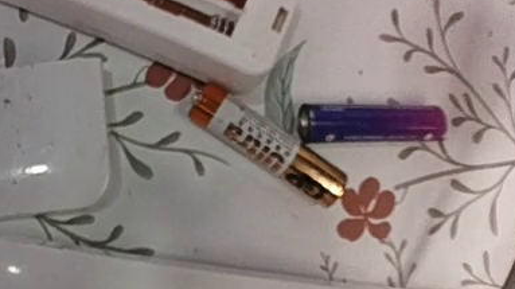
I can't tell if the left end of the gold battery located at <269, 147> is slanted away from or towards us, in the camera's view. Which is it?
towards
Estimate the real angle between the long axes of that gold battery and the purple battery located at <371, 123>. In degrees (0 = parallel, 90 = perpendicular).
33 deg
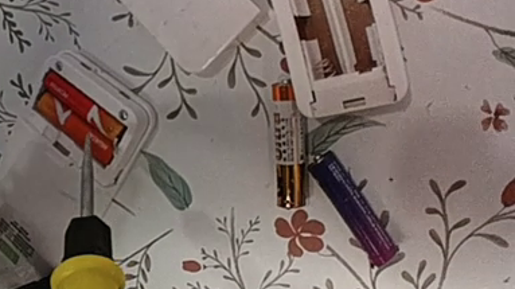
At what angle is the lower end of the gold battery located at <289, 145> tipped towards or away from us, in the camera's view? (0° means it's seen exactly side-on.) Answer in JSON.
{"direction": "away", "degrees": 11}
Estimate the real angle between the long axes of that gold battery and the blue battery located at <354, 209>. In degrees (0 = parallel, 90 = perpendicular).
33 deg
